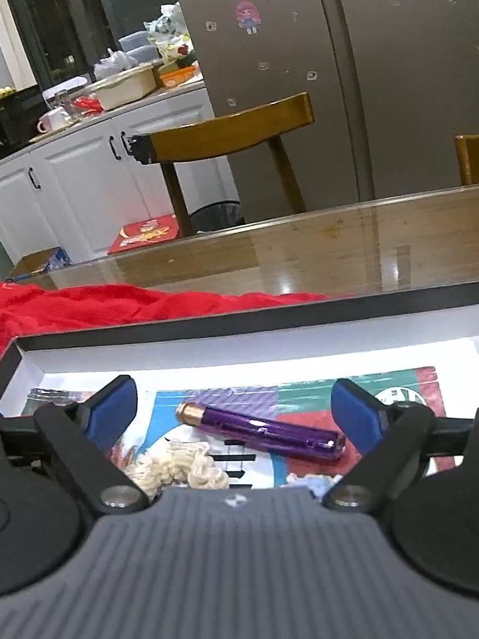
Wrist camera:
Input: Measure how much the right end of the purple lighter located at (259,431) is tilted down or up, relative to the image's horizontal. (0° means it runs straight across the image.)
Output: 14° down
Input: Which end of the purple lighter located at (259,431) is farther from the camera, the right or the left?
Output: Left
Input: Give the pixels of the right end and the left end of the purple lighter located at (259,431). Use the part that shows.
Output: (343,451) and (176,408)
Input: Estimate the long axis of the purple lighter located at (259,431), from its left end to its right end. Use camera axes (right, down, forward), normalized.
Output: [0.89, 0.13, -0.44]
